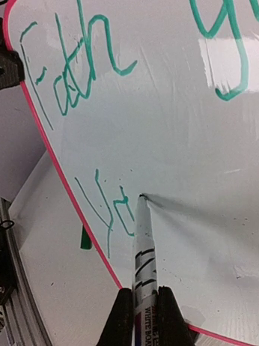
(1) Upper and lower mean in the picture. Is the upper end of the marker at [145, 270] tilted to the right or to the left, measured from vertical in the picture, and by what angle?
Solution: 1° left
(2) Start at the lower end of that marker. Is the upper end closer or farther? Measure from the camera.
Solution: Farther
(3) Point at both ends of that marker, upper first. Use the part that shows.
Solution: [143, 195] and [146, 345]
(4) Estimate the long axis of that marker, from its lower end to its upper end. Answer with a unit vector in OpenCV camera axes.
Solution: (0.03, -0.54, 0.84)
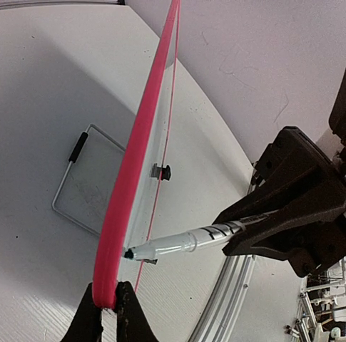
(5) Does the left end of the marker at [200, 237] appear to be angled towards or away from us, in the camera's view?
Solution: Towards
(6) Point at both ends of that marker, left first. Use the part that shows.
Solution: [124, 256] and [275, 212]
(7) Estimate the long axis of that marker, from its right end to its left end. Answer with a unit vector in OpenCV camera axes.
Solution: (-0.84, 0.08, -0.54)
